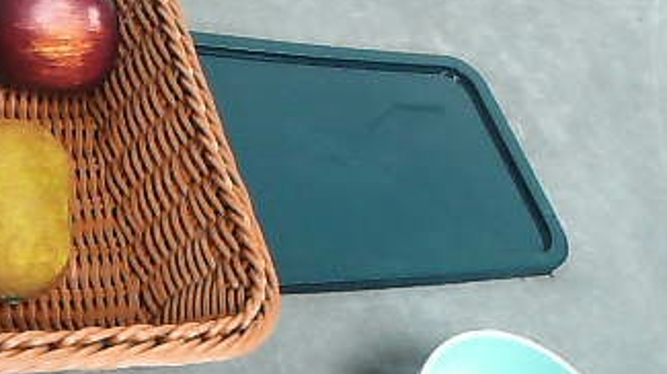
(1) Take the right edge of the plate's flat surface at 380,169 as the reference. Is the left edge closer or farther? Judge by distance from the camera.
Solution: closer
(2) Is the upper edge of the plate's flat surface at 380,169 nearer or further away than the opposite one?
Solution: further away
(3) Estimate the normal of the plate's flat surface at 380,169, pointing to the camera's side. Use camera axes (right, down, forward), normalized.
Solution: x=0.49, y=-0.60, z=-0.63
